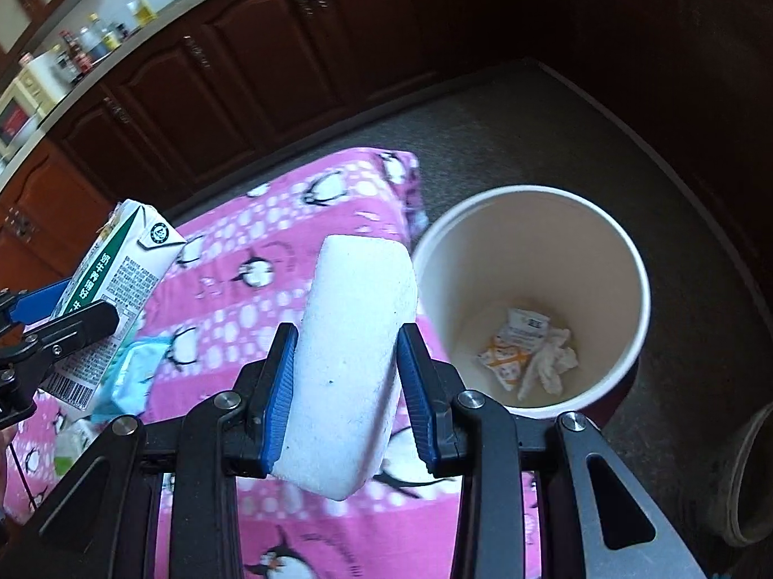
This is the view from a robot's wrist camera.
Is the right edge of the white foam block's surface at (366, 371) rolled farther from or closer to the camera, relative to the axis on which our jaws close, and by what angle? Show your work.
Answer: Normal (right, down, forward): (-0.04, -0.27, -0.96)
Line between the fingertips: (0.99, -0.01, 0.13)
Result: 10 degrees closer to the camera.
